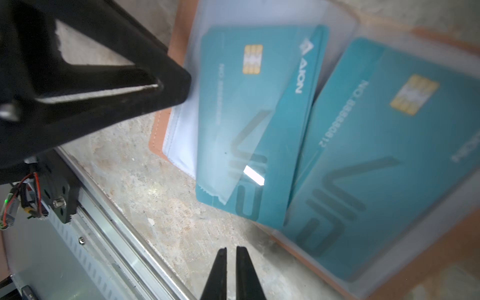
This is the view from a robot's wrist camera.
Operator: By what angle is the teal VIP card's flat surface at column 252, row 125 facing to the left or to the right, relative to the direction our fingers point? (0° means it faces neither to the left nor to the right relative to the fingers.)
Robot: left by 24 deg
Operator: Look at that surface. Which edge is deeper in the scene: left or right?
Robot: left
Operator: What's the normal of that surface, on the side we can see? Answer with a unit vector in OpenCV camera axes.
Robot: (-0.35, 0.16, -0.92)
